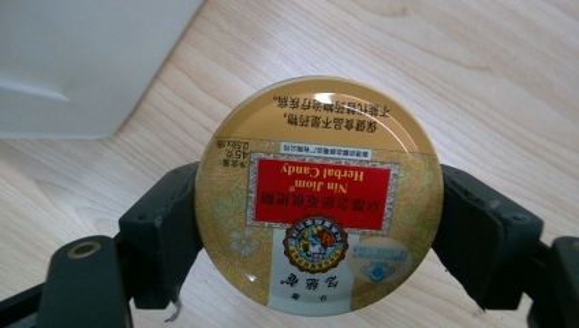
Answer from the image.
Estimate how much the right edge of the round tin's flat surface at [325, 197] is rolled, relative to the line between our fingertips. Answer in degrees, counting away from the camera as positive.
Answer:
0
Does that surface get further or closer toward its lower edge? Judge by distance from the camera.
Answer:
Further.
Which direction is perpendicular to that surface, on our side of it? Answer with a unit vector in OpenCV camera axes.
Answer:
(0.00, 0.17, -0.99)
